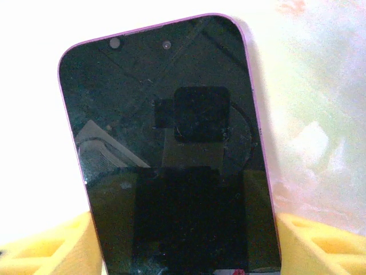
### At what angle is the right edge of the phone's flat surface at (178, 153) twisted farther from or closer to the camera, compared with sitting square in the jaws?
0 degrees

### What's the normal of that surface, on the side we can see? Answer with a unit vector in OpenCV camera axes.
(-0.02, 0.06, -1.00)

